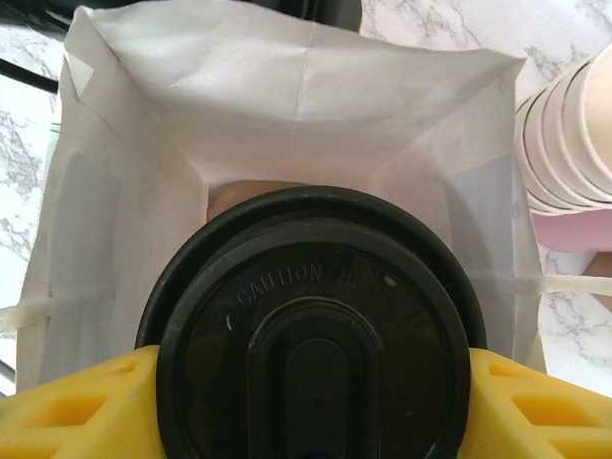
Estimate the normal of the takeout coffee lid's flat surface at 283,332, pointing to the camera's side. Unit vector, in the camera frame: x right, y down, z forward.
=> [-0.01, -0.08, -1.00]
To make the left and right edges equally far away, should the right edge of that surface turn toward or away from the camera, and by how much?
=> turn it 4° away from the camera
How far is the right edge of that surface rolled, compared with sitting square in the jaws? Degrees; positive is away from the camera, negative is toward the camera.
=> 1
